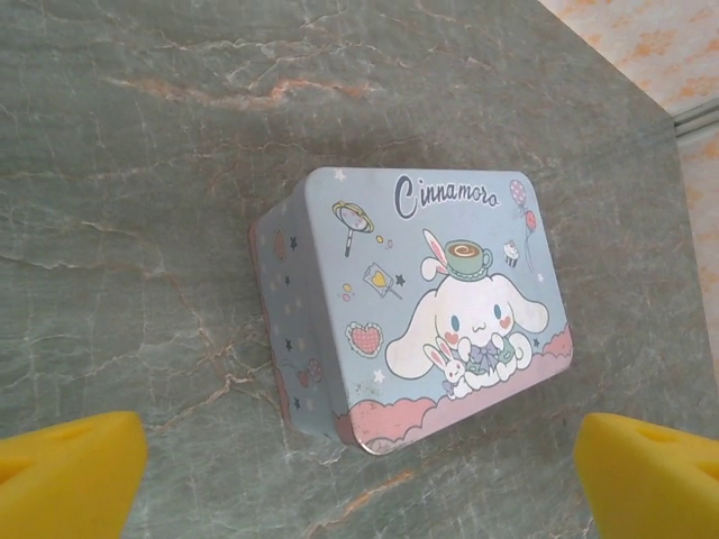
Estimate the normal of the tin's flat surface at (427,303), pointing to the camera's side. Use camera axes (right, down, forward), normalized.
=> (0.56, -0.19, -0.80)
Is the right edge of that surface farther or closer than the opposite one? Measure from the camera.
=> Farther.
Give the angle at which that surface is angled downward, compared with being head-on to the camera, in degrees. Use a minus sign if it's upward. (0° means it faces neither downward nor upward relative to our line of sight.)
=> -10
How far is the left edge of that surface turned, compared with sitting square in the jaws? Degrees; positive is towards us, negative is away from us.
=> 35
